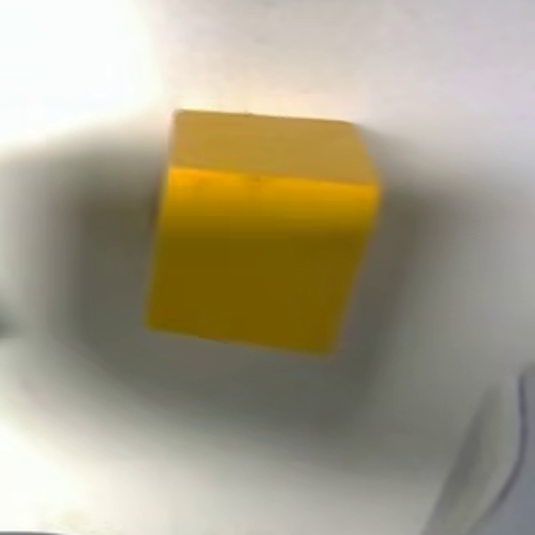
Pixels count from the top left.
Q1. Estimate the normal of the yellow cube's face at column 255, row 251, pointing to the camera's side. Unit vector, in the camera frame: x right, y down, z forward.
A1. [0.07, 0.46, -0.88]

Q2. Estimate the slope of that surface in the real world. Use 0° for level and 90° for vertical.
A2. 1 deg

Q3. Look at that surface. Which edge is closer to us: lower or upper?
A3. upper

